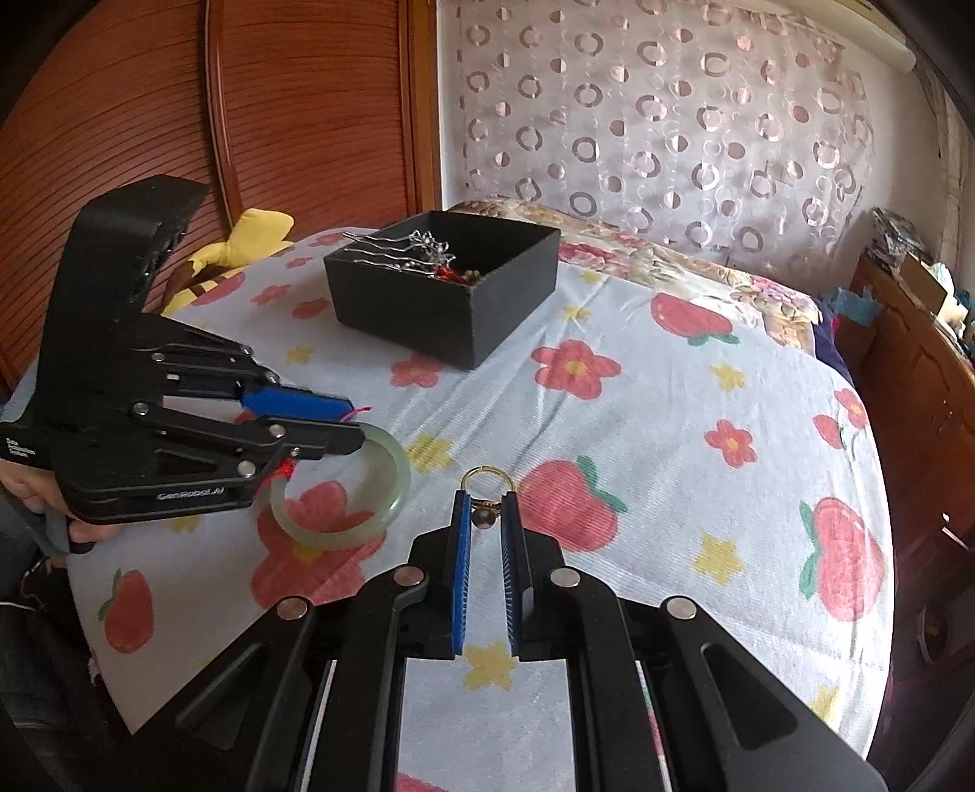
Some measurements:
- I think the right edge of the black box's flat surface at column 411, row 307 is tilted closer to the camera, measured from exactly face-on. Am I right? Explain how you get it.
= Normal (right, down, forward): (-0.51, 0.59, -0.62)
Result: Yes.
